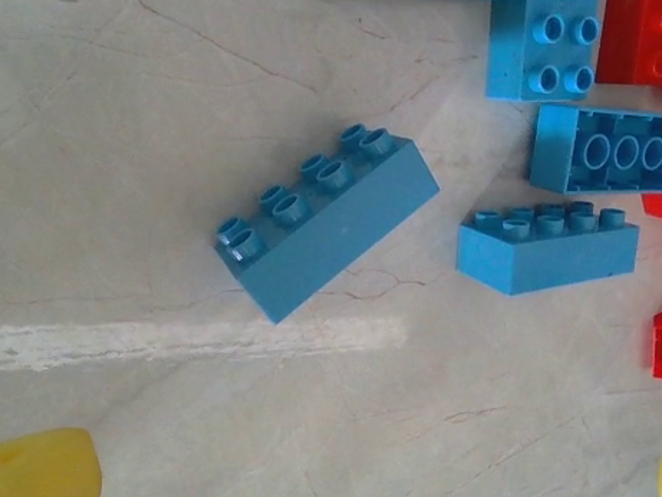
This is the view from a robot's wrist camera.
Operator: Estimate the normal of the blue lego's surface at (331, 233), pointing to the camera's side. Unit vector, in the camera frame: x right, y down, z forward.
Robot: x=0.36, y=0.26, z=-0.90
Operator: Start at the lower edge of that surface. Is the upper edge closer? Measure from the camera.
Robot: yes
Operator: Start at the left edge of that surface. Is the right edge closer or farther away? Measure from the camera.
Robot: farther away
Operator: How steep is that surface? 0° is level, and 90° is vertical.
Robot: 2 degrees
